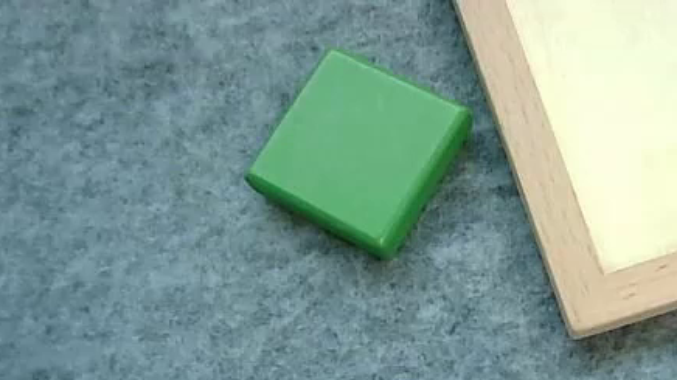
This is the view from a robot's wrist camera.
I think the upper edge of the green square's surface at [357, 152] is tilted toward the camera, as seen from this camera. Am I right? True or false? false
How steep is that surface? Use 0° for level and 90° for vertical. 1°
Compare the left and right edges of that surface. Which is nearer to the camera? right
